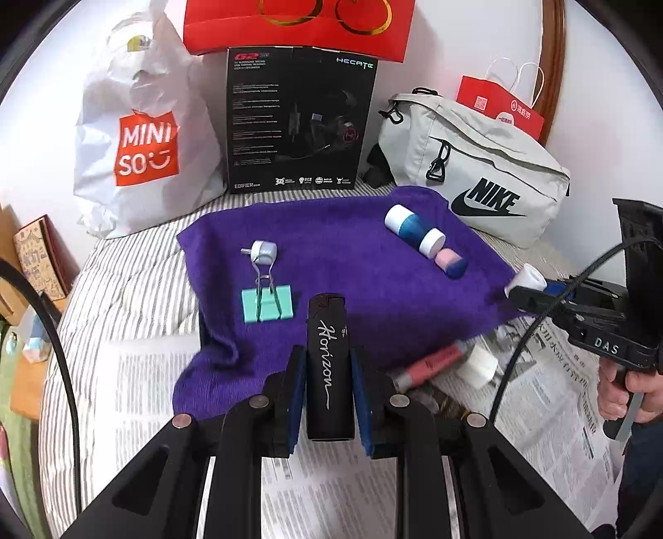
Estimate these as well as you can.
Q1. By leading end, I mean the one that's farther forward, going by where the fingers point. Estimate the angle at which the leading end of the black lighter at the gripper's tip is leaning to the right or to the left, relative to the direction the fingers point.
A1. Left by 1 deg.

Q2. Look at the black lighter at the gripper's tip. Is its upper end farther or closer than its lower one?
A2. Farther.

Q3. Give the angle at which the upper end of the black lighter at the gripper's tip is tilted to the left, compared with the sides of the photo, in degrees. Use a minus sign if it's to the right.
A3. 1

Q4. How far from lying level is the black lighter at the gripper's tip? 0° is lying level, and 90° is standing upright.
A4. 5 deg.

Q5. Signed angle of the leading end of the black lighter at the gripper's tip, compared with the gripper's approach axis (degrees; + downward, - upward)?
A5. -36

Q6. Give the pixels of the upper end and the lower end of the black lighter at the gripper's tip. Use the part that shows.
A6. (x=327, y=293) and (x=330, y=440)

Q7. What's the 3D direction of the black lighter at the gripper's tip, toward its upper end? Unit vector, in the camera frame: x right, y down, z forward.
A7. x=-0.03, y=-0.73, z=0.68

